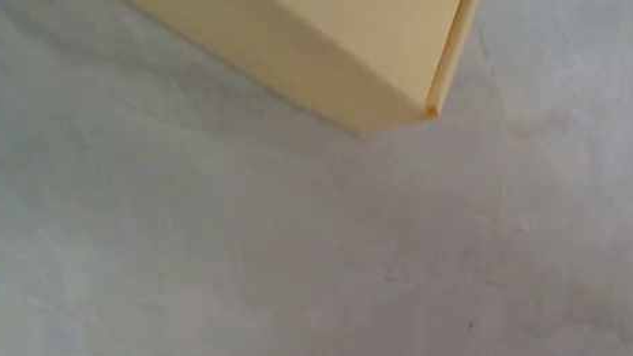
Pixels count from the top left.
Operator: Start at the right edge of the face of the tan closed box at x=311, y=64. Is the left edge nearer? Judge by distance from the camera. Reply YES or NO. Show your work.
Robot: Normal (right, down, forward): [-0.25, 0.90, -0.36]
Result: NO
